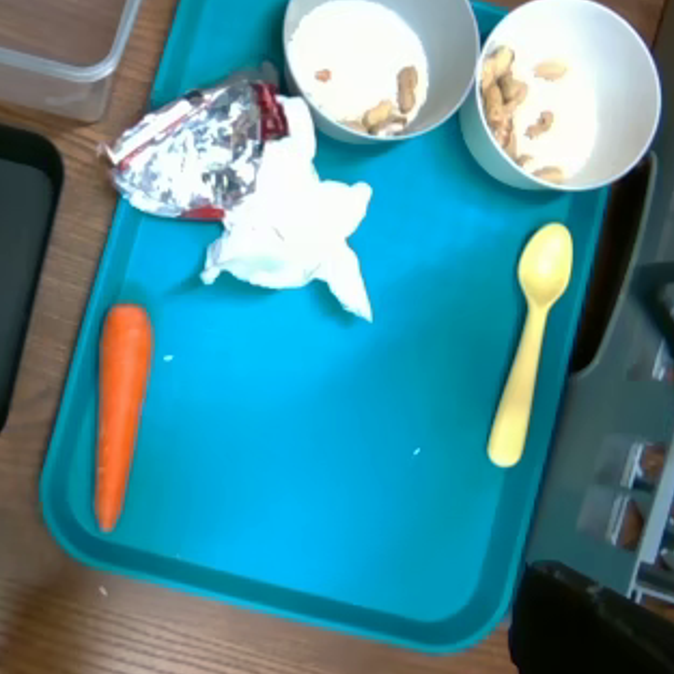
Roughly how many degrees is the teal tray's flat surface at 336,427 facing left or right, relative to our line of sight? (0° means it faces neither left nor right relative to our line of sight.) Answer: 17° right.
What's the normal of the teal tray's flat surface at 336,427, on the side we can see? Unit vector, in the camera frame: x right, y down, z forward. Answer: x=0.30, y=-0.05, z=-0.95
